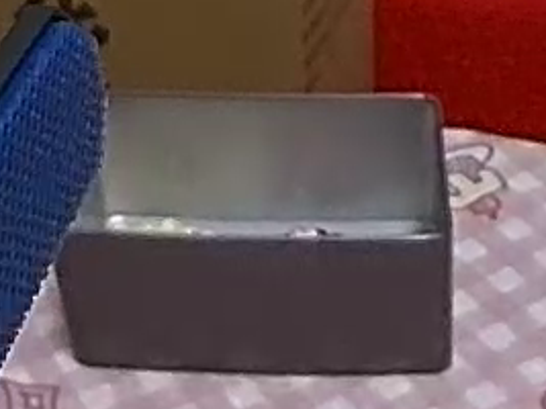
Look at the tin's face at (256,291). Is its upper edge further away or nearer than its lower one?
nearer

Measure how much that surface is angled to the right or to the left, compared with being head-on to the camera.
left by 5°

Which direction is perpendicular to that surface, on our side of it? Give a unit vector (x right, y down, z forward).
(-0.05, 0.60, -0.80)

